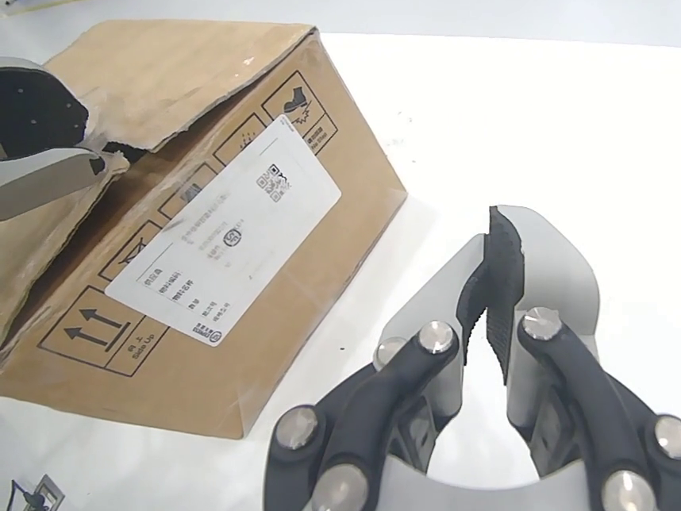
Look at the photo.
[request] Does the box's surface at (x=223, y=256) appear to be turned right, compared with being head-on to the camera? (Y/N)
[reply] Y
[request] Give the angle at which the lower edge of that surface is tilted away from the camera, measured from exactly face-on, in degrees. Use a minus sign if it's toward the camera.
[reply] 22
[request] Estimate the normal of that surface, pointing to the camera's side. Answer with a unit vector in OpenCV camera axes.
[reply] x=0.67, y=0.32, z=-0.67
